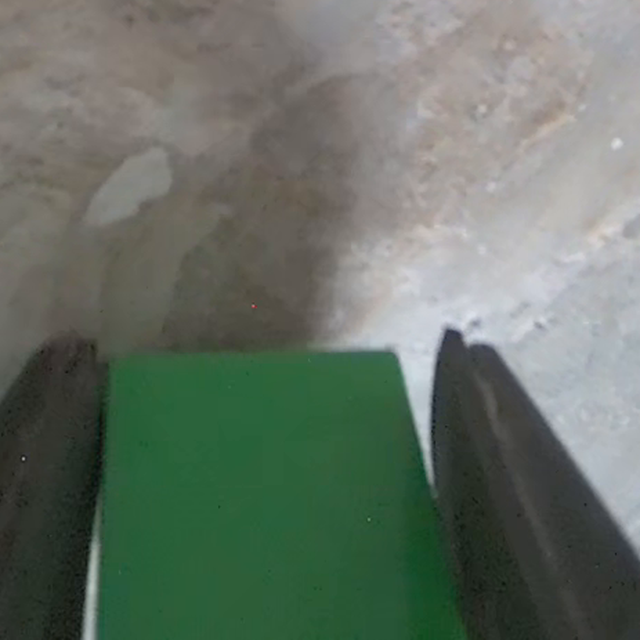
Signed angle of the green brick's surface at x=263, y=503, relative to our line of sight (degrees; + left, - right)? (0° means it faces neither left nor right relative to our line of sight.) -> -10
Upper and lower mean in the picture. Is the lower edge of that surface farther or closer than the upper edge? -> closer
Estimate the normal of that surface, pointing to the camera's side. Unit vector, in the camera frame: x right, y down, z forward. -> x=0.21, y=-0.49, z=-0.85
